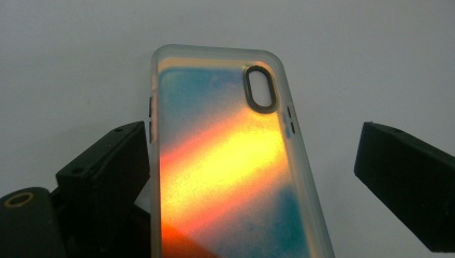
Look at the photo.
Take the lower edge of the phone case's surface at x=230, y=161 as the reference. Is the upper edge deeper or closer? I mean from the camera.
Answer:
deeper
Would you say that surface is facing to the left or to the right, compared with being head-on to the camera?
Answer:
right
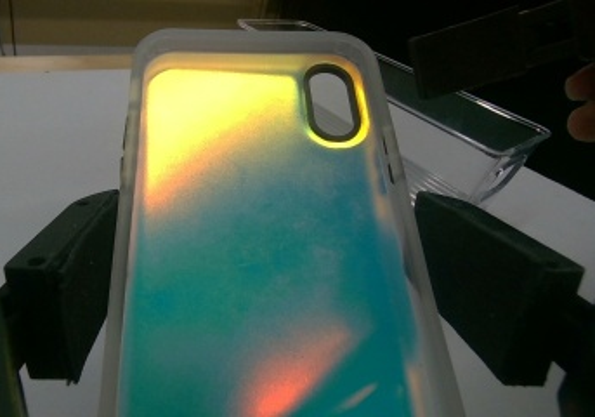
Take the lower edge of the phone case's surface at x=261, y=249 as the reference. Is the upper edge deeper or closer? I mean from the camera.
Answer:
deeper
